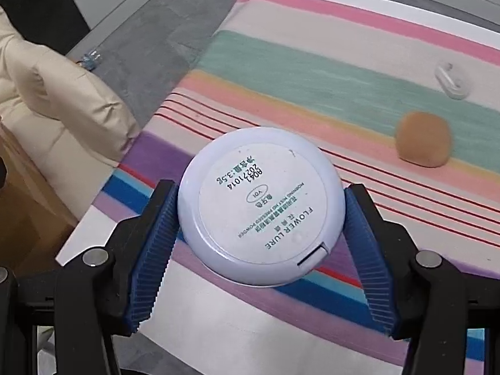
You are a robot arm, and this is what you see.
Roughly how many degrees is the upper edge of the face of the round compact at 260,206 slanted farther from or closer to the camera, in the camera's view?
farther by 14 degrees
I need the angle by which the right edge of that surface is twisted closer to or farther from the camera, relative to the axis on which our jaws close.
0 degrees
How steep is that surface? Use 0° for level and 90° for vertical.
11 degrees
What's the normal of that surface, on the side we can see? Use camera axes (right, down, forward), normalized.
x=-0.01, y=-0.30, z=-0.95
